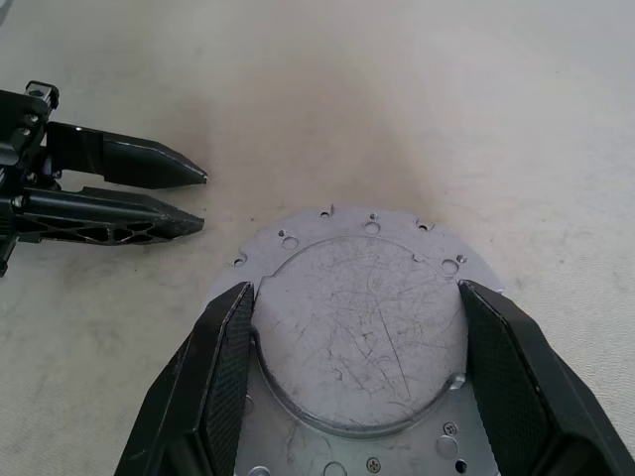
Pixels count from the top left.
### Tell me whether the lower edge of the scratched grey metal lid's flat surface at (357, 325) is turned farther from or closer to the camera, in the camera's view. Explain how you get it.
Normal (right, down, forward): (-0.05, -0.61, -0.79)
Result: closer

